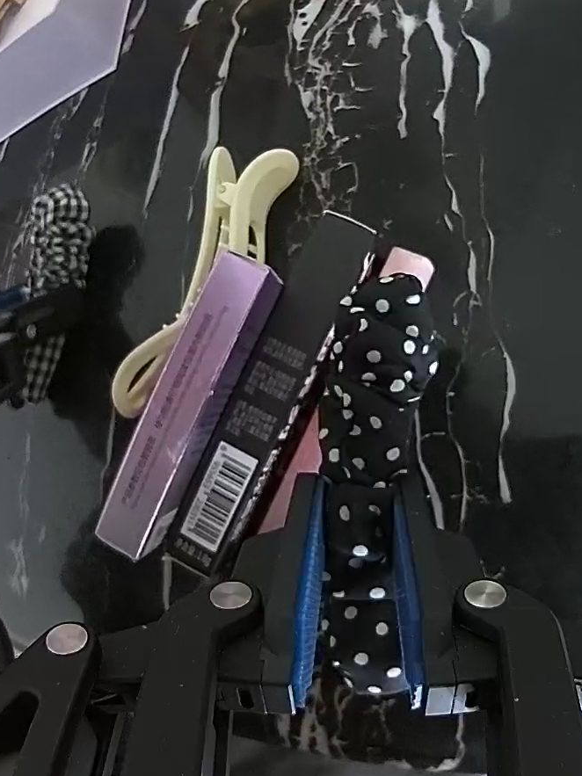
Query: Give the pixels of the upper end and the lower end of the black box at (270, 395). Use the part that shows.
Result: (355, 221) and (191, 570)
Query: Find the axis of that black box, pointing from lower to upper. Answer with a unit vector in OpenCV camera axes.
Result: (0.43, -0.90, -0.03)
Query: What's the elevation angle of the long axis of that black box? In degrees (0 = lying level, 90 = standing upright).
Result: 0 deg.
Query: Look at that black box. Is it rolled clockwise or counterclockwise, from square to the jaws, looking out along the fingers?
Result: Clockwise.
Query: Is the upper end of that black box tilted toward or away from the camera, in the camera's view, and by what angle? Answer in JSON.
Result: {"direction": "toward", "degrees": 4}
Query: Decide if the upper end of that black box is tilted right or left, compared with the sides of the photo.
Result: Right.
